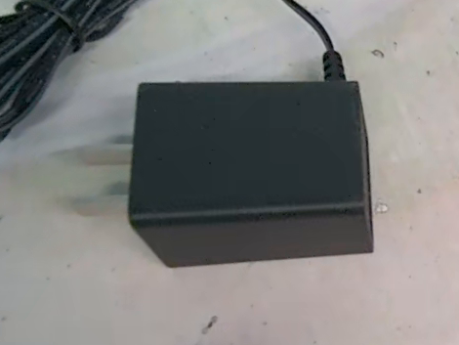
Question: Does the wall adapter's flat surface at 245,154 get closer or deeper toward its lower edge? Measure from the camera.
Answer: Closer.

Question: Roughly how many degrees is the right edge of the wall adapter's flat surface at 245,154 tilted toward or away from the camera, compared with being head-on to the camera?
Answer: 15° toward the camera.

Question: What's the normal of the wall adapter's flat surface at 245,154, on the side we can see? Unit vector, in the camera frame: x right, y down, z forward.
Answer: x=-0.25, y=-0.47, z=-0.85

